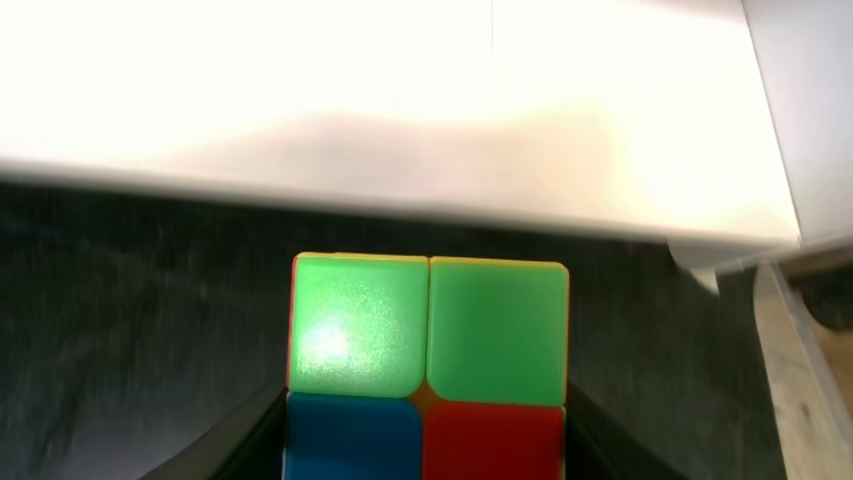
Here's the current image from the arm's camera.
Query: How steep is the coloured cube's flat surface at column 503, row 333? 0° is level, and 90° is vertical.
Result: 18 deg
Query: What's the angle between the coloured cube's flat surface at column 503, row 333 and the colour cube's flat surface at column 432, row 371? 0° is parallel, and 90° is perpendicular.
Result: 1 deg
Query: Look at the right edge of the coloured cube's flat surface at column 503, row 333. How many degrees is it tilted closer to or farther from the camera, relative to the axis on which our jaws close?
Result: closer by 1 deg
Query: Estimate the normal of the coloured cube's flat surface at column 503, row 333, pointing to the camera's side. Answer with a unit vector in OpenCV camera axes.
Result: x=-0.02, y=-0.13, z=-0.99
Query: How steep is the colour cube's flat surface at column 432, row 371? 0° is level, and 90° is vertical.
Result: 19 deg
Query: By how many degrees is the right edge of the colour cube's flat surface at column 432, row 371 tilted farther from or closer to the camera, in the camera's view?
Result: closer by 1 deg
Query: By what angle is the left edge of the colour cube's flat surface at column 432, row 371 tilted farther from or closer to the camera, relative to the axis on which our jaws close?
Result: farther by 2 deg
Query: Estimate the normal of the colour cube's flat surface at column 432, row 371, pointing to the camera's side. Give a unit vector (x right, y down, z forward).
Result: x=-0.04, y=-0.12, z=-0.99
